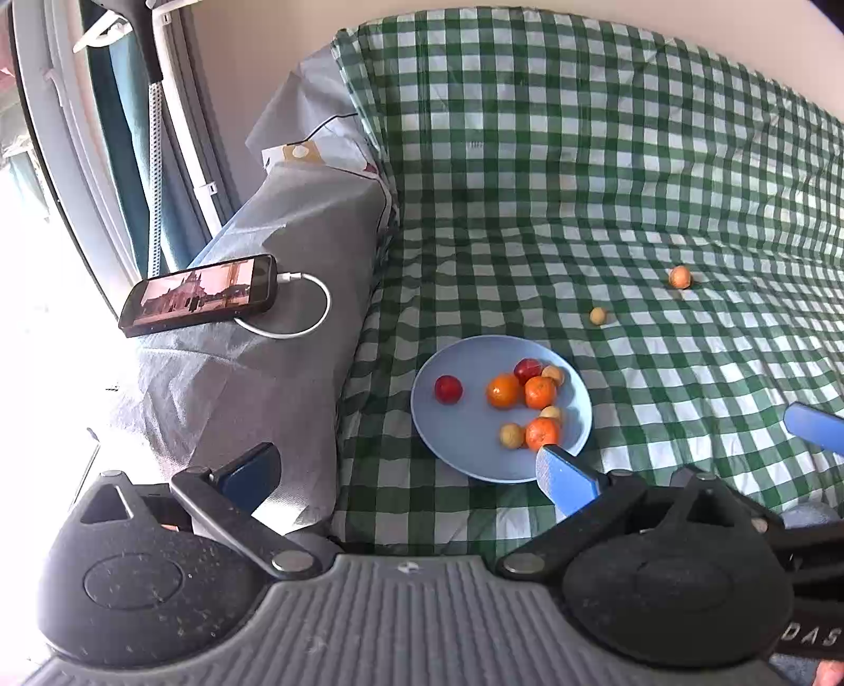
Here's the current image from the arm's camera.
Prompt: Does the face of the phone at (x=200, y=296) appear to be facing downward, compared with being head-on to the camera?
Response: no

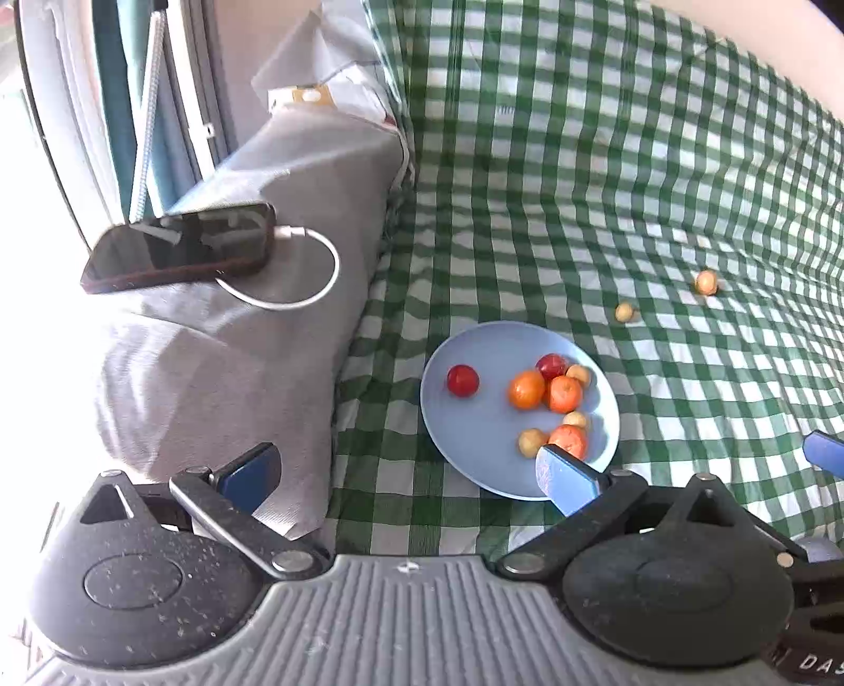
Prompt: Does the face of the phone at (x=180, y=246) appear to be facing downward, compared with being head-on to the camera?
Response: no

